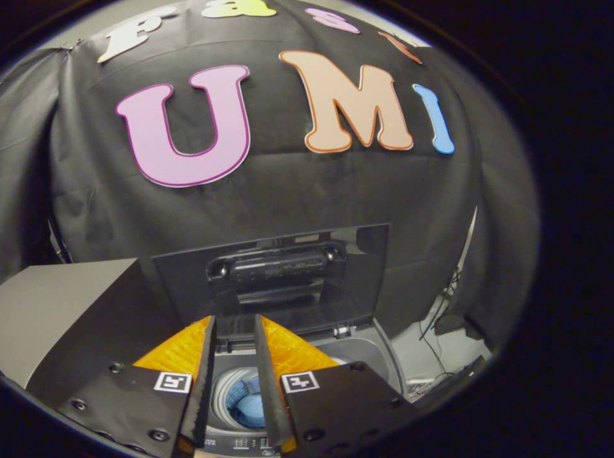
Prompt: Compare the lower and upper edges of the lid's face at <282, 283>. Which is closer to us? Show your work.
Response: Normal (right, down, forward): [0.25, 0.30, -0.92]
Result: Upper

